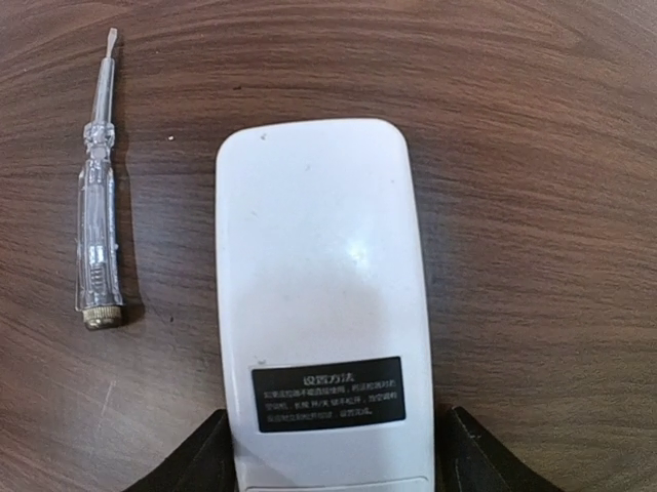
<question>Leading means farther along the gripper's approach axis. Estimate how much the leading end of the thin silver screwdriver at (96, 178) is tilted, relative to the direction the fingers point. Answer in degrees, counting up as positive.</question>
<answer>54</answer>
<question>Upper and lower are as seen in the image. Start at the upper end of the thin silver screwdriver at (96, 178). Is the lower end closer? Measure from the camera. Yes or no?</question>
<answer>yes</answer>
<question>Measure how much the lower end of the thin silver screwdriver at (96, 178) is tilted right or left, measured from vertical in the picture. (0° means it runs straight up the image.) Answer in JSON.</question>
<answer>{"direction": "left", "degrees": 2}</answer>
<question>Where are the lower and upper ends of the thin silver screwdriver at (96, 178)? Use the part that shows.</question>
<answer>(104, 328) and (115, 28)</answer>
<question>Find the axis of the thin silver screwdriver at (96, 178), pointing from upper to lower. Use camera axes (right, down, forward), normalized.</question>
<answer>(0.22, 0.95, -0.21)</answer>
